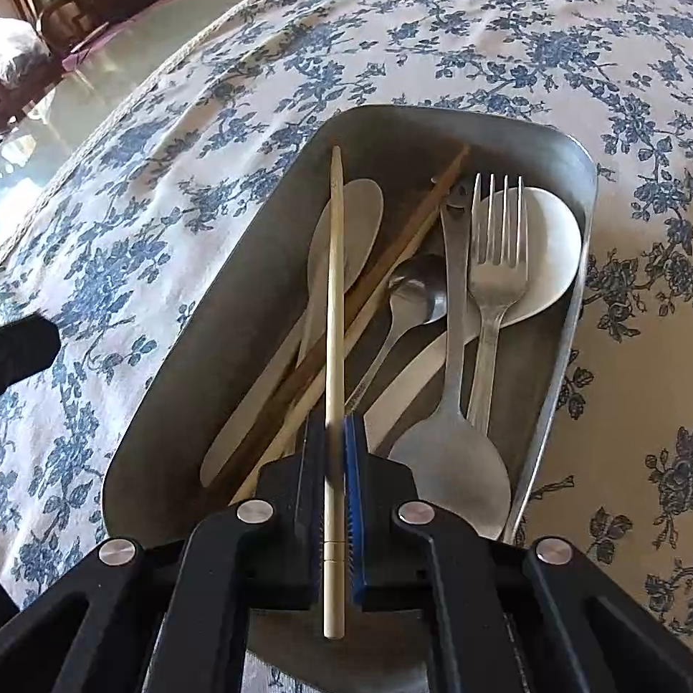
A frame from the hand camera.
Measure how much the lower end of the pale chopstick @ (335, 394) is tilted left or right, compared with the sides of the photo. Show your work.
Ends: lower (335, 638); upper (336, 147)
Result: 0 deg.
